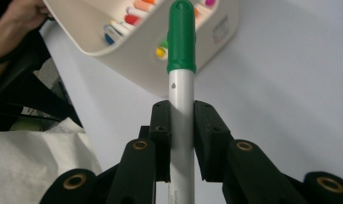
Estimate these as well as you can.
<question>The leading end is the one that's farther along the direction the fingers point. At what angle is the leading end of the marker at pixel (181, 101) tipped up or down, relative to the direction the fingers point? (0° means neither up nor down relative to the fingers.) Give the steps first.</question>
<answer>Ends: upper (181, 0); lower (182, 203)
Axis, lower to upper (right, down, forward): x=0.00, y=-0.99, z=0.14
Fingers: x=-0.05, y=-0.31, z=0.95
Result: 64 degrees up</answer>
